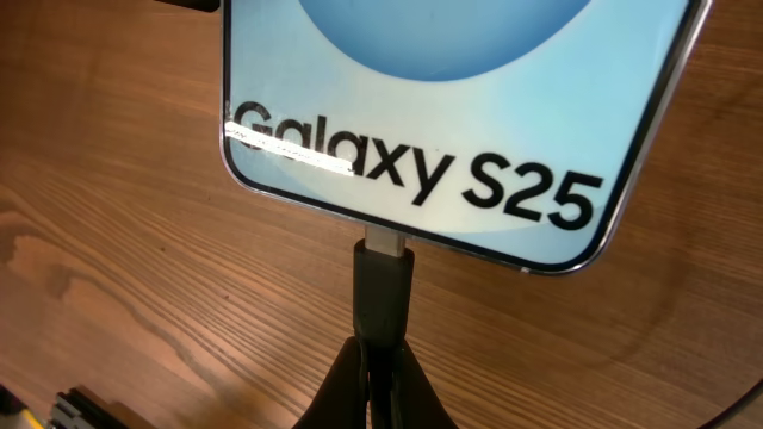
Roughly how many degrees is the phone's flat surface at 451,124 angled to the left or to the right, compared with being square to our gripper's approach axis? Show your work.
Normal (right, down, forward): x=-0.33, y=0.28, z=-0.90
Fingers: x=0.00, y=-0.42, z=0.91
Result: To the left by 20 degrees

